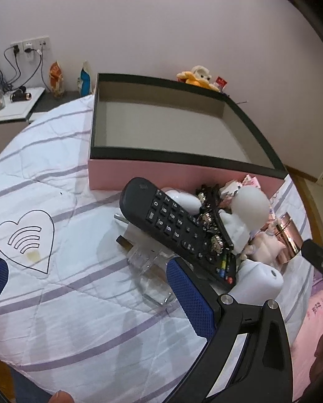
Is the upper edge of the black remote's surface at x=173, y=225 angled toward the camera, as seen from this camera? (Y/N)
N
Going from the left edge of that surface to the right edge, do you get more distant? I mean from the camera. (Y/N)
Y
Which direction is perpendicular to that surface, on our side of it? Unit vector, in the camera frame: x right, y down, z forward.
(0.59, -0.47, -0.65)
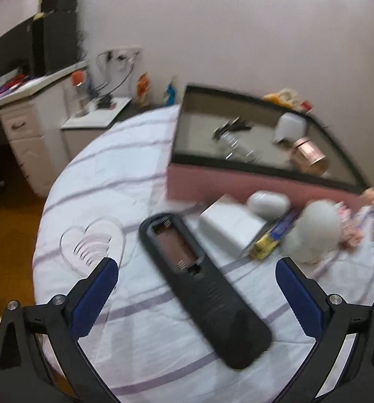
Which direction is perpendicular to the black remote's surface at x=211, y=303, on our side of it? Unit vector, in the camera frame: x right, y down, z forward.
(0.07, -0.64, -0.77)
